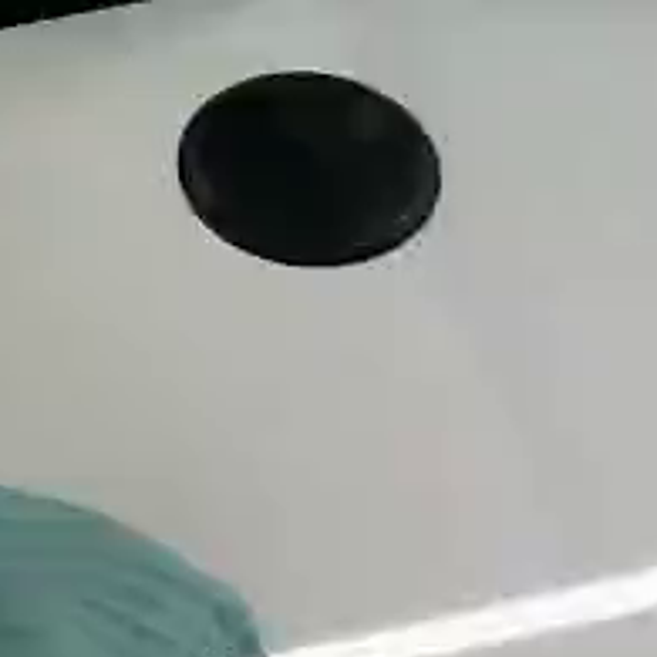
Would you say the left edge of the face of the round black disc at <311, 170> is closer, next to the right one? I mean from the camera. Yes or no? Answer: yes
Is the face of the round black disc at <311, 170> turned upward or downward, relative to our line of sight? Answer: upward
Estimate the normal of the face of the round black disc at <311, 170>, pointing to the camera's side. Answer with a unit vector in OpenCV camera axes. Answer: [0.23, -0.70, -0.68]
